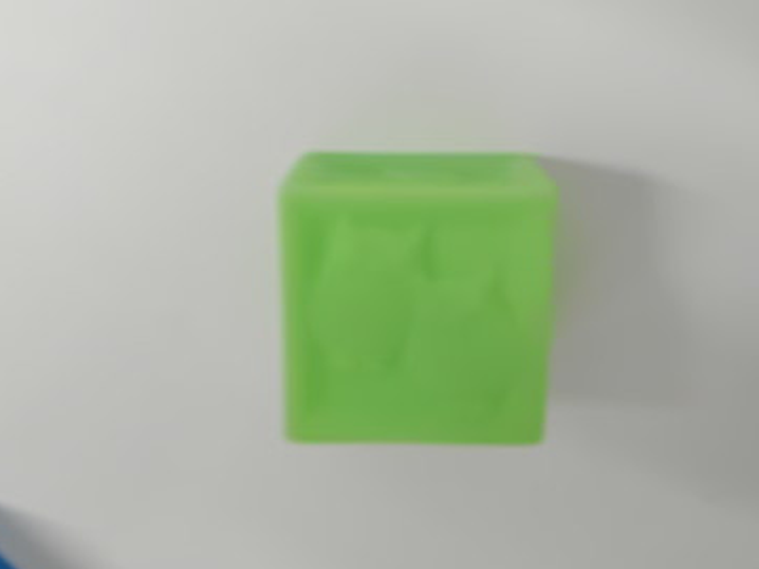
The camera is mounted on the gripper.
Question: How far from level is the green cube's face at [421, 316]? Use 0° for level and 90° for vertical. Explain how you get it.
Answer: Normal (right, down, forward): [-0.01, 0.21, -0.98]
Up: [-0.02, 0.22, -0.98]
Result: 1°

